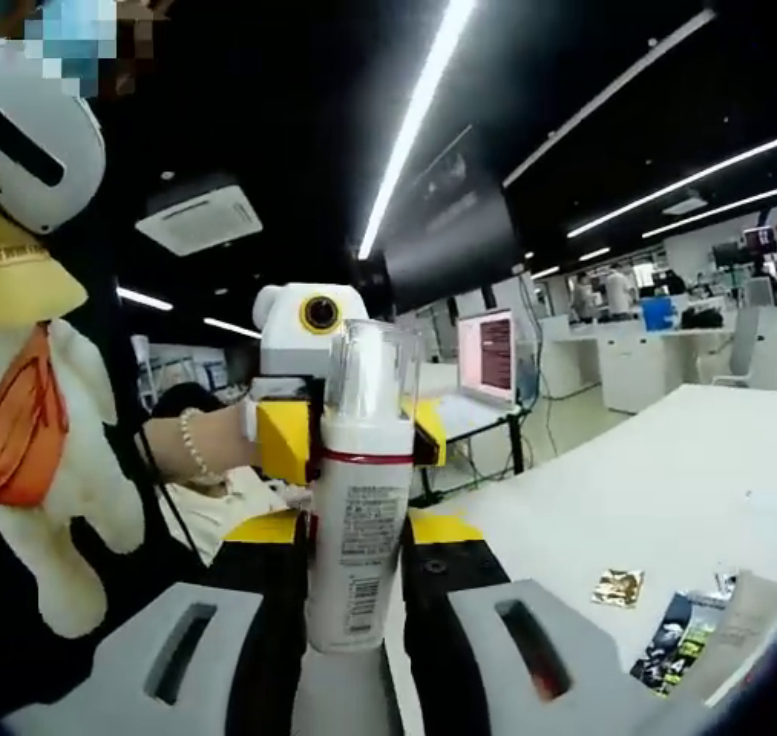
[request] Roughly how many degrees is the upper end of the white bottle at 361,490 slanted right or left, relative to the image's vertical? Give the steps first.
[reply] Ends: upper 380,322; lower 339,654
Result: Right by 7 deg
